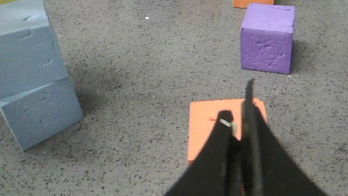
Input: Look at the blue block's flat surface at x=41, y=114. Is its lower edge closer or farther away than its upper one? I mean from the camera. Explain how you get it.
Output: Normal (right, down, forward): [0.58, 0.50, -0.64]
Result: farther away
